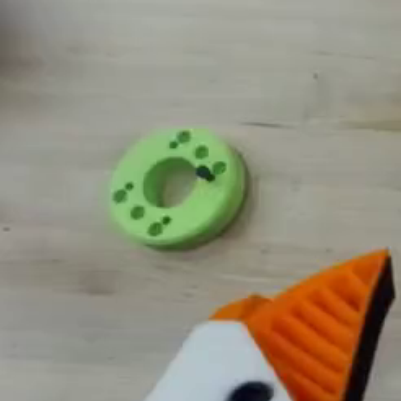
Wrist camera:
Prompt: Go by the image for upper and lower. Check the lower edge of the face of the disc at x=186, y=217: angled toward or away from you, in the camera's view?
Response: Toward.

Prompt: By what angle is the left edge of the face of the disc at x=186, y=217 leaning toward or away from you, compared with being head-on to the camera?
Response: 32° away.

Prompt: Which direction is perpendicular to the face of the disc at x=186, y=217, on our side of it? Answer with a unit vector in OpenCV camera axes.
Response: x=-0.48, y=-0.36, z=-0.80

